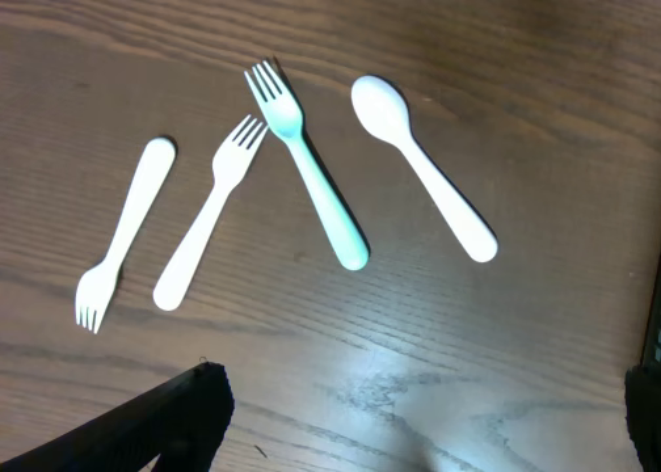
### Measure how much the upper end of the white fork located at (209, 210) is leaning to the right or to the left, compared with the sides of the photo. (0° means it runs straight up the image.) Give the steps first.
Ends: upper (254, 118); lower (162, 309)
Result: 26° to the right.

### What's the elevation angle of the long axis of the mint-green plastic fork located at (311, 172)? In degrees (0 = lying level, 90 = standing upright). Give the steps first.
Ends: lower (359, 268); upper (257, 63)
Axis, upper to lower (right, down, forward): (0.44, 0.90, -0.06)
Up: (-0.25, 0.07, -0.97)
Result: 0°.

